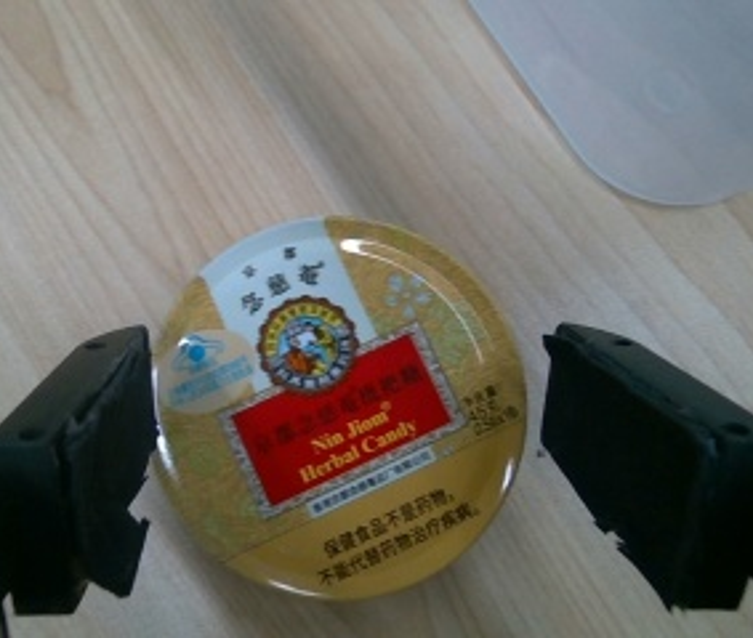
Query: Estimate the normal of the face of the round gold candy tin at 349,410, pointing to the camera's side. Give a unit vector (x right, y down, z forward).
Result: x=0.11, y=-0.11, z=-0.99
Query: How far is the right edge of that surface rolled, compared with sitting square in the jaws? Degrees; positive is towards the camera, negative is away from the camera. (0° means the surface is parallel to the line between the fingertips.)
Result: 2
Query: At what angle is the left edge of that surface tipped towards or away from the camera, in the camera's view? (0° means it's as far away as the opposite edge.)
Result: 4 degrees towards the camera
